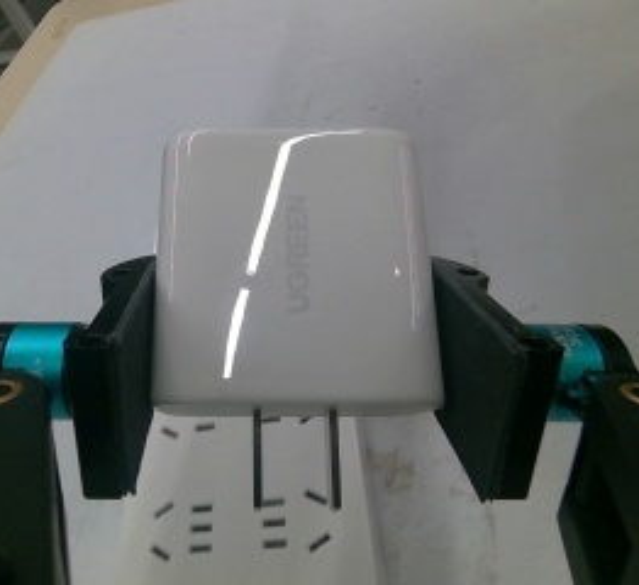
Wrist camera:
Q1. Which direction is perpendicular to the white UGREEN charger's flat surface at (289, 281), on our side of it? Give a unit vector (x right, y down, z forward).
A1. (0.07, -0.26, -0.96)

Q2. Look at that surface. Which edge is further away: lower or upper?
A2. The upper edge.

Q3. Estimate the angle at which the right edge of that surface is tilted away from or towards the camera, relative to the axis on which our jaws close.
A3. 4 degrees towards the camera.

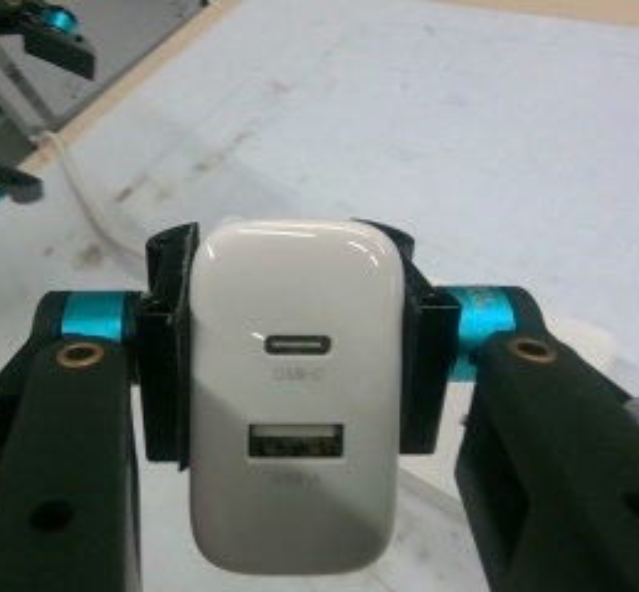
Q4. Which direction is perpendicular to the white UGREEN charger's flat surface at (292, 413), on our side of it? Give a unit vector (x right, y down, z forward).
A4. (0.11, 0.08, -0.99)

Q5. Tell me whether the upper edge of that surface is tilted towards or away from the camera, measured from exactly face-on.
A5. Towards the camera.

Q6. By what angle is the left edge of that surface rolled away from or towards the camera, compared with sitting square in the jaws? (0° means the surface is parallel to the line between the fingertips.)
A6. 4 degrees away from the camera.

